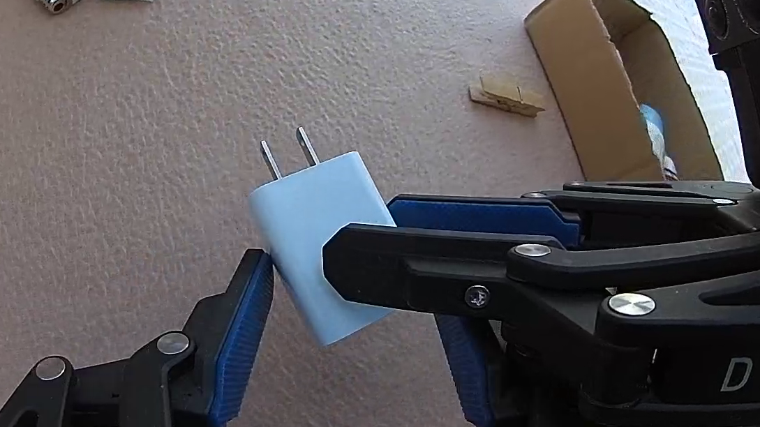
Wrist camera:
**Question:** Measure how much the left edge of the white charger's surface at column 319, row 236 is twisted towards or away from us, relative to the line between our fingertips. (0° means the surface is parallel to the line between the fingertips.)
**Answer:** towards by 9°

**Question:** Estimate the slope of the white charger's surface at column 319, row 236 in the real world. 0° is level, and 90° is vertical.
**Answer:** 20°

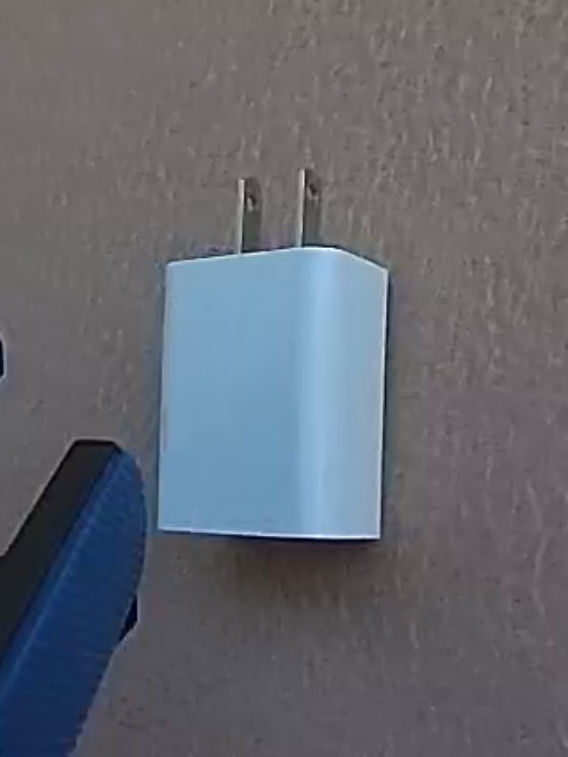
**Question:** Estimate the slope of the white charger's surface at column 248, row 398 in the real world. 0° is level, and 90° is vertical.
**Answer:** 4°

